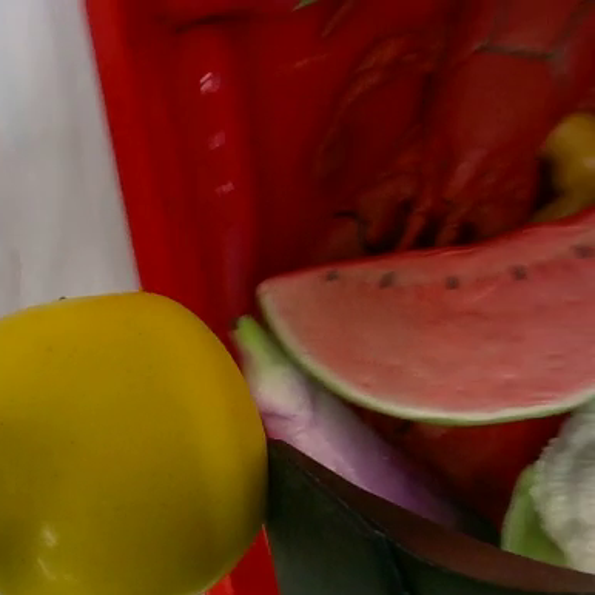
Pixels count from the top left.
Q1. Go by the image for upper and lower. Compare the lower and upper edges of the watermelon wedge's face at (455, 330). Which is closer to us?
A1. lower

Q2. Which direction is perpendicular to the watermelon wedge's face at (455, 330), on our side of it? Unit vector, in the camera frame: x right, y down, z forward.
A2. [-0.04, -0.38, -0.93]

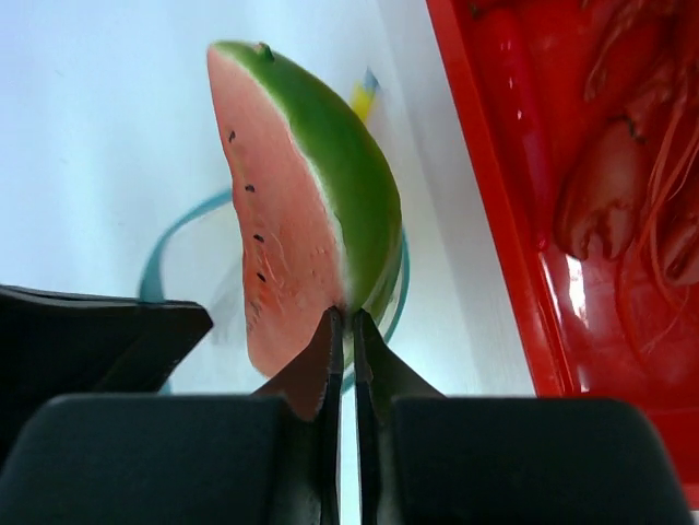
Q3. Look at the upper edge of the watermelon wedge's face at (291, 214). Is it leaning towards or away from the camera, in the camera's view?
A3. towards

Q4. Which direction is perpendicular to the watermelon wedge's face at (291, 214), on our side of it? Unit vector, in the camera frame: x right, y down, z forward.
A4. [-0.71, 0.33, -0.62]

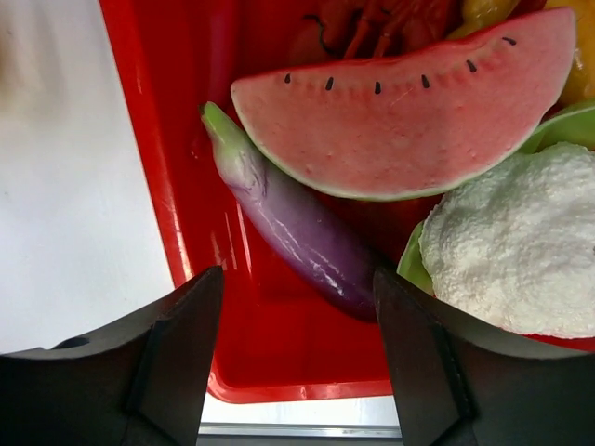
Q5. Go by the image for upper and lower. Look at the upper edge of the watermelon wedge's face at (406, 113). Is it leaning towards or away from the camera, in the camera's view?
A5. away

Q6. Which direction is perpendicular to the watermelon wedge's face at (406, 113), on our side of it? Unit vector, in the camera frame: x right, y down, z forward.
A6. [-0.10, -0.08, -0.99]

